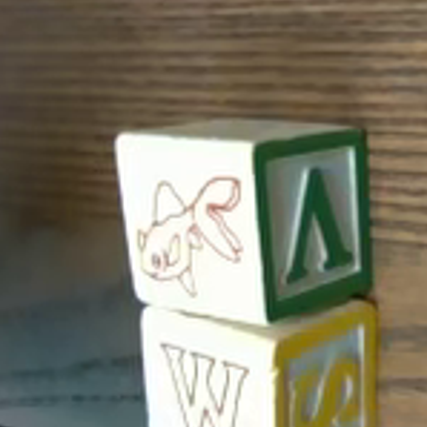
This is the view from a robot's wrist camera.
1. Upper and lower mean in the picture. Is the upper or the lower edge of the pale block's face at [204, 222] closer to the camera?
the upper edge
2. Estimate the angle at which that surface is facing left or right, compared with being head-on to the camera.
45 degrees left
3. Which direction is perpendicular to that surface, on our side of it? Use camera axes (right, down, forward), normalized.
[-0.69, 0.17, -0.71]
